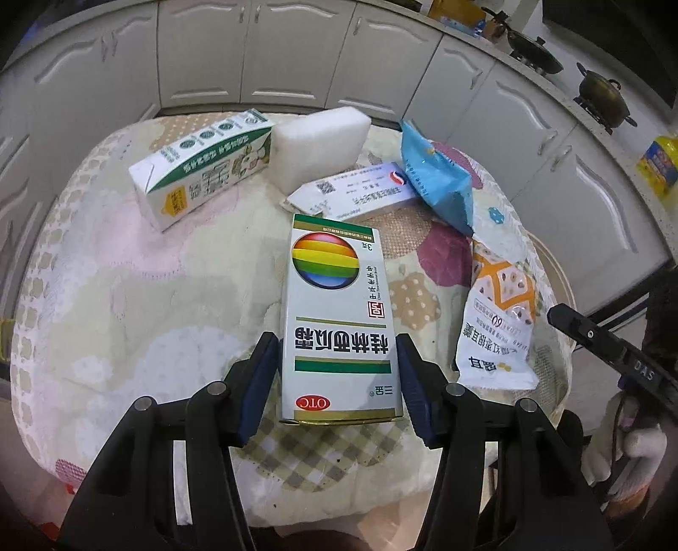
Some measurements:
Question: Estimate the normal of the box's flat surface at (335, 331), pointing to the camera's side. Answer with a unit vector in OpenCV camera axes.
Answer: x=0.30, y=-0.52, z=-0.80

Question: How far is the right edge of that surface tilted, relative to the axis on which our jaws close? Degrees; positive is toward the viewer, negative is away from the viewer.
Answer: -16

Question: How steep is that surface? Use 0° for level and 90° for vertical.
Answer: 4 degrees

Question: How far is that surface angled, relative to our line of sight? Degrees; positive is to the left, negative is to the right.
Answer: -18

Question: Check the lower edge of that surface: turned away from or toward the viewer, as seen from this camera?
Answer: Toward the viewer

